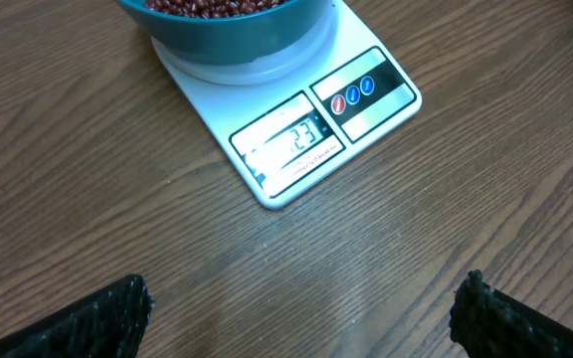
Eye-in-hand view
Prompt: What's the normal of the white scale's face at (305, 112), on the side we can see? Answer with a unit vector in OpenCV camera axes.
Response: (0.01, -0.21, -0.98)

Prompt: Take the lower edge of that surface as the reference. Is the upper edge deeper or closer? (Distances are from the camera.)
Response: deeper

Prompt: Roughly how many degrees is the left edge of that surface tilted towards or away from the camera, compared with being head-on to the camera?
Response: towards the camera by 4 degrees

